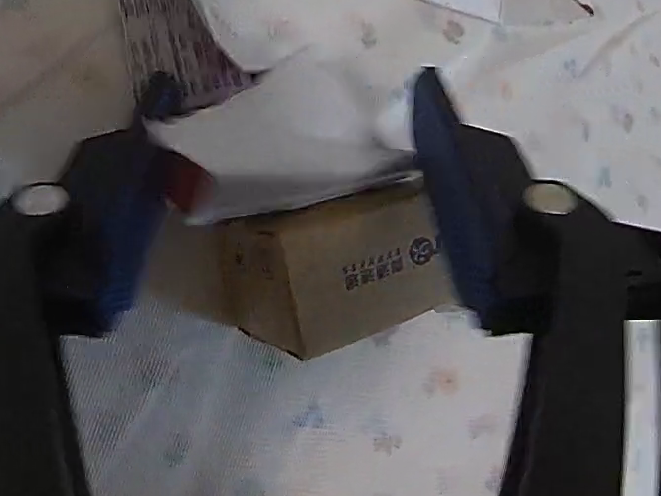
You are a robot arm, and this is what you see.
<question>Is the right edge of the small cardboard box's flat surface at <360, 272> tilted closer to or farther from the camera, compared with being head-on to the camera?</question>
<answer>Farther</answer>
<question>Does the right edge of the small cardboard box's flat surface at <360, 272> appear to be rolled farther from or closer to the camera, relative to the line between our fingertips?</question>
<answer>Farther</answer>
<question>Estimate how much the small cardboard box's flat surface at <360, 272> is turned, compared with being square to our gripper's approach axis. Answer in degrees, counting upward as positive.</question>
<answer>38</answer>
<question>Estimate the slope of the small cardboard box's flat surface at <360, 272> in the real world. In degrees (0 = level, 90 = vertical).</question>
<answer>8°</answer>
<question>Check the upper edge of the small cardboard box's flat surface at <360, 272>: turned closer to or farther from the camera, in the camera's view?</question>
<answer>Closer</answer>
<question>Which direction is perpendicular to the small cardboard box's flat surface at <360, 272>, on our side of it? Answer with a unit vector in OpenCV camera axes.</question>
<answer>[0.46, 0.11, -0.88]</answer>
